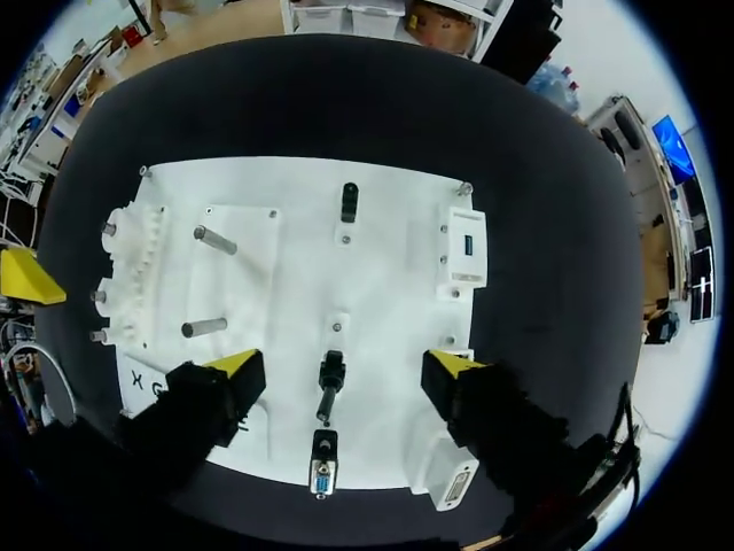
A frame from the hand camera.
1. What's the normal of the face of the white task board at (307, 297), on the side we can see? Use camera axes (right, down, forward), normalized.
(0.12, -0.09, -0.99)
